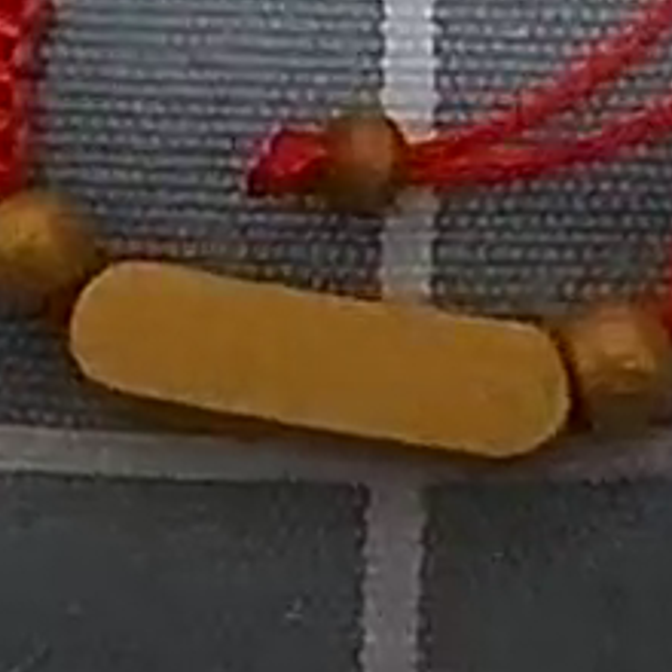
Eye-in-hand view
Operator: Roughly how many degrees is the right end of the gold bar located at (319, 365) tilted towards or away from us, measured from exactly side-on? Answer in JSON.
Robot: {"direction": "towards", "degrees": 4}
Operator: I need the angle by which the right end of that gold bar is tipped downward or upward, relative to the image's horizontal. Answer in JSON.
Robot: {"direction": "down", "degrees": 10}
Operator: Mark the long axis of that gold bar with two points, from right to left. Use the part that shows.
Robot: (571, 406) and (69, 315)
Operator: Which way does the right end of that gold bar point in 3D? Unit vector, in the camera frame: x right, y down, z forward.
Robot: x=0.98, y=0.19, z=-0.06
